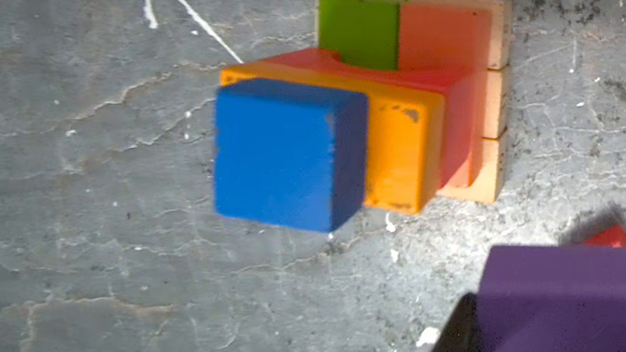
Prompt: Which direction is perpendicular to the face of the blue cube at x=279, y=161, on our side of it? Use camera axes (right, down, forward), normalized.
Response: x=-0.55, y=0.32, z=-0.77

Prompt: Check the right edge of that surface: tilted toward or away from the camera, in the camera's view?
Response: toward the camera

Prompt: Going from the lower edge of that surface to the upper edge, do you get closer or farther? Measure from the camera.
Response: closer

